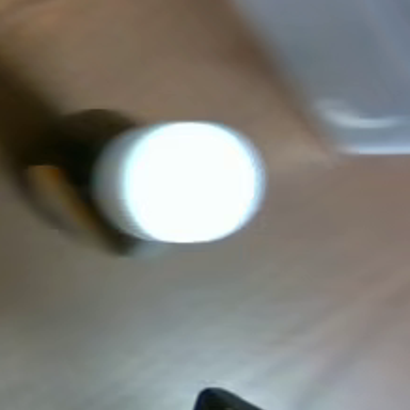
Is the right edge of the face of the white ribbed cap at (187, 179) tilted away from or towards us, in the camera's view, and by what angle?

away by 22 deg

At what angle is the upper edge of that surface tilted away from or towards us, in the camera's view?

towards by 2 deg

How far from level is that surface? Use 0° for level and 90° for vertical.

3 deg

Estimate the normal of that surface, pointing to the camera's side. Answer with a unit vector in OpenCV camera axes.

[0.40, 0.06, -0.92]

